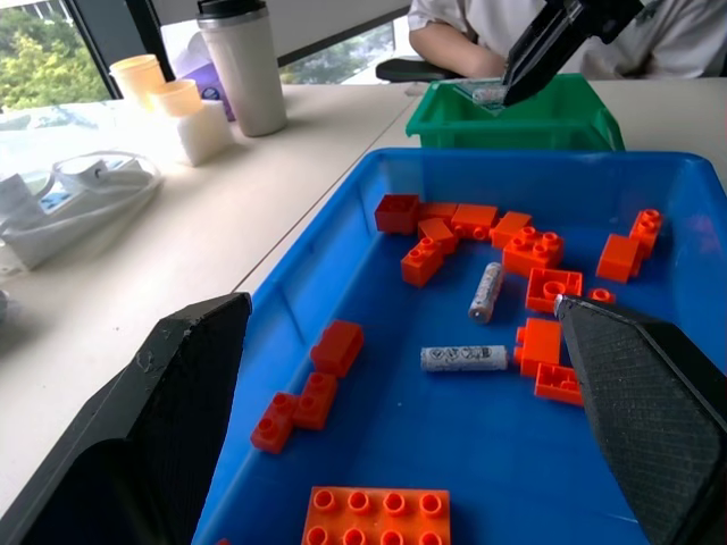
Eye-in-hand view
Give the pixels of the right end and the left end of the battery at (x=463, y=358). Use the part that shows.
(x=507, y=358) and (x=421, y=359)

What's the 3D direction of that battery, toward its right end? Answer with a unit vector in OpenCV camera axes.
x=0.96, y=-0.06, z=-0.26

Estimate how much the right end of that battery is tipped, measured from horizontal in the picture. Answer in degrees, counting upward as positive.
1

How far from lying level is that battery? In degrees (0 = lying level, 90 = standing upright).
2°.

